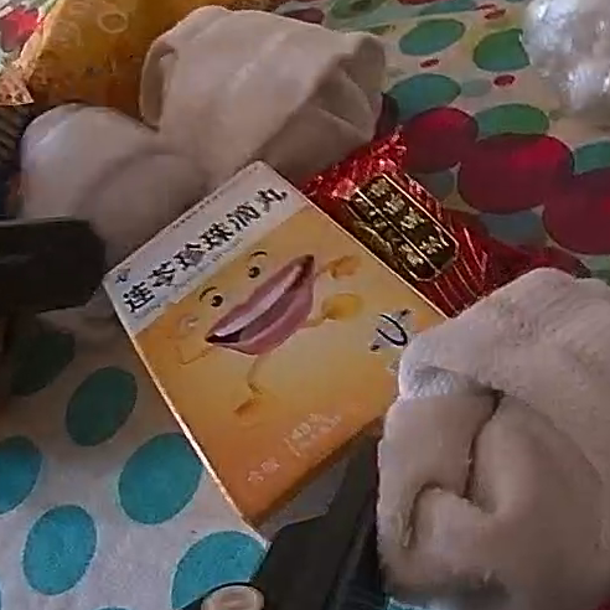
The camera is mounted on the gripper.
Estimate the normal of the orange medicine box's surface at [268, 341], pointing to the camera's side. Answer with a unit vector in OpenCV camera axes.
x=-0.36, y=-0.61, z=-0.71
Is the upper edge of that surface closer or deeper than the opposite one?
Deeper.
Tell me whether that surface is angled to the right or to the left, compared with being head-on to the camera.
Left.
